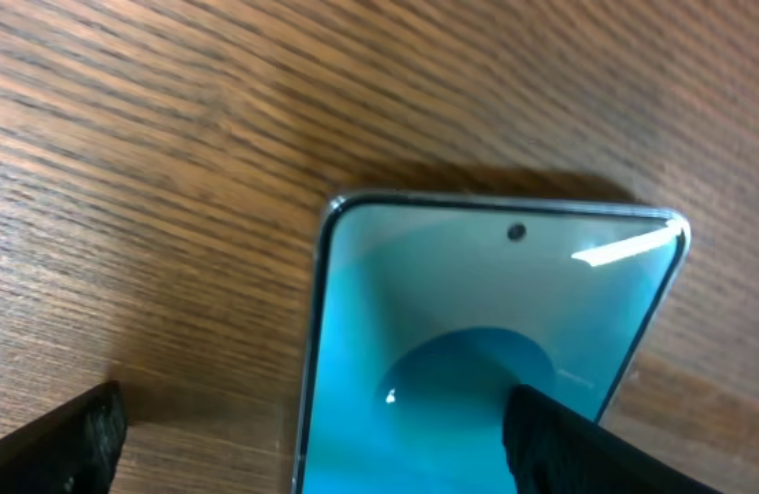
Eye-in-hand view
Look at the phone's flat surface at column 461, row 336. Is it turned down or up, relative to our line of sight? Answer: down
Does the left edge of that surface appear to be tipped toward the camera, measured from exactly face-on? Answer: yes
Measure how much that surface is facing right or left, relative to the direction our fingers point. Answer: right by 4 deg
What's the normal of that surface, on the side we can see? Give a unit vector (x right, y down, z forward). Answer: x=0.19, y=0.42, z=-0.89
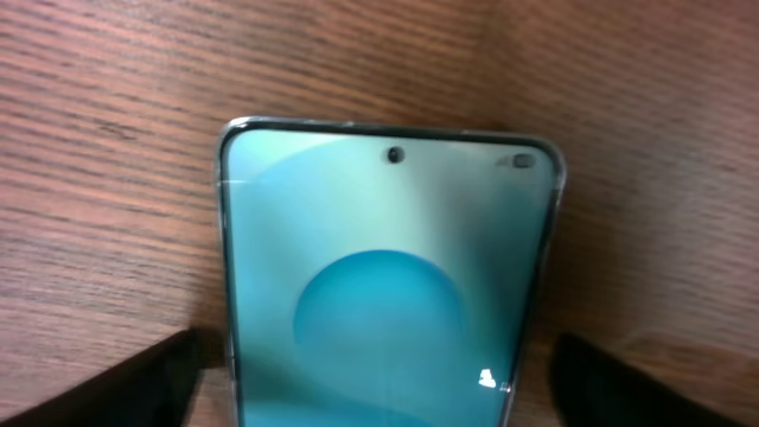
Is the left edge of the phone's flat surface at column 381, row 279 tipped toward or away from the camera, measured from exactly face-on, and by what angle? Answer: toward the camera by 2 deg
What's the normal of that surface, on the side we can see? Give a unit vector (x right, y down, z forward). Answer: x=0.02, y=0.30, z=-0.95
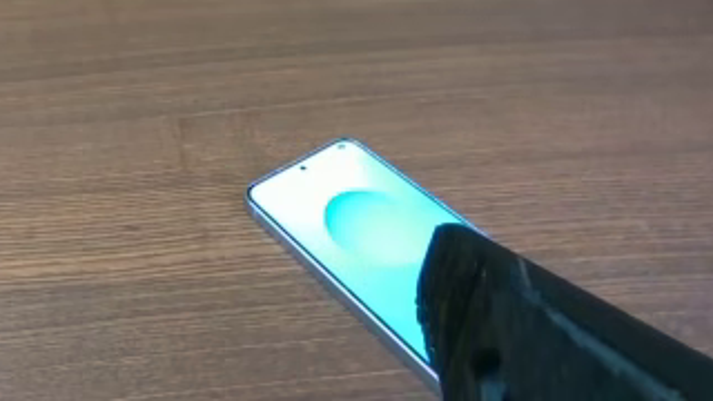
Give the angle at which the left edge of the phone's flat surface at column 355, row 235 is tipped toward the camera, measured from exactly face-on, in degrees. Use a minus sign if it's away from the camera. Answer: 14
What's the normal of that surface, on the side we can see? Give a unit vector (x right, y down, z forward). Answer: x=0.18, y=-0.66, z=-0.73
